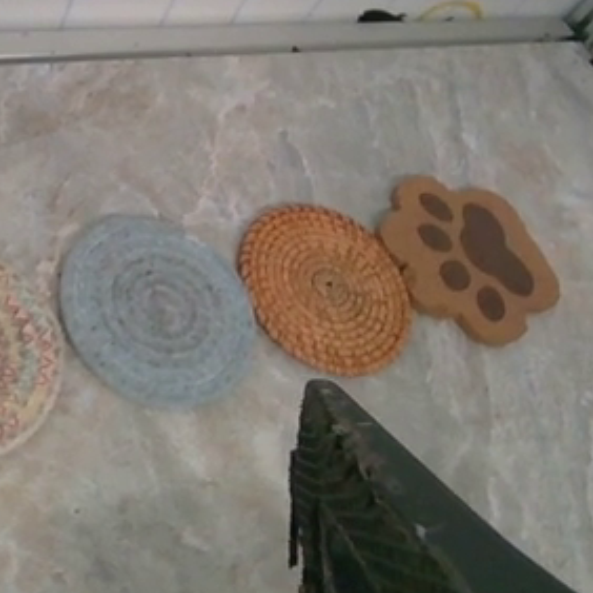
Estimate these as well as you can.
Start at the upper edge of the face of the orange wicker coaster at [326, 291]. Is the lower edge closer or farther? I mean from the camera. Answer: closer
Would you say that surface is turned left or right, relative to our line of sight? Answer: right
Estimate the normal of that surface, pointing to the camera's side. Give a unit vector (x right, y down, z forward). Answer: (0.46, -0.44, -0.77)
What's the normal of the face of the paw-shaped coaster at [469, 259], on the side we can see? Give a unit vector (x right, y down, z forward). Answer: (0.47, -0.44, -0.76)
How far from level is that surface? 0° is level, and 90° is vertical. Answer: 1 deg
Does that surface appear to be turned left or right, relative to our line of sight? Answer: right
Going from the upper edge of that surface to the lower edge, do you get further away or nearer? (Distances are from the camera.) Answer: nearer
